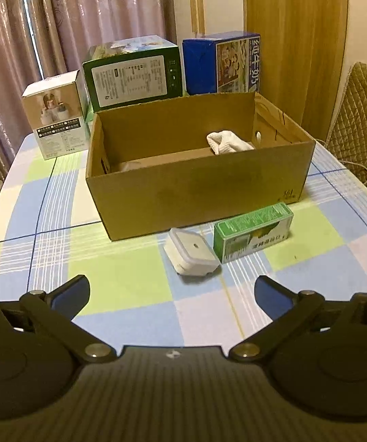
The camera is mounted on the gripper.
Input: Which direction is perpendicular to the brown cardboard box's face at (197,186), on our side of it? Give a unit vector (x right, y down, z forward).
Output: (0.22, 0.73, -0.64)
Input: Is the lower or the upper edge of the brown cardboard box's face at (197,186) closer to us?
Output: The upper edge.
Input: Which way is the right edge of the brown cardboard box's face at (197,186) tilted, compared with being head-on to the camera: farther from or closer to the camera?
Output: Farther from the camera.
